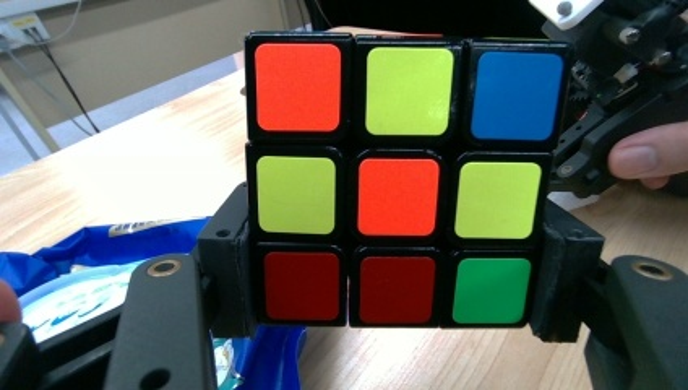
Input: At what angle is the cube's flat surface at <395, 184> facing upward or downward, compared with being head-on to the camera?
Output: down by 14°
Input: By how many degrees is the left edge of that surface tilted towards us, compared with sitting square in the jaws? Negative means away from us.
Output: -2
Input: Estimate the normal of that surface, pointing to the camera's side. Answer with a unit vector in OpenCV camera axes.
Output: x=-0.04, y=0.27, z=-0.96
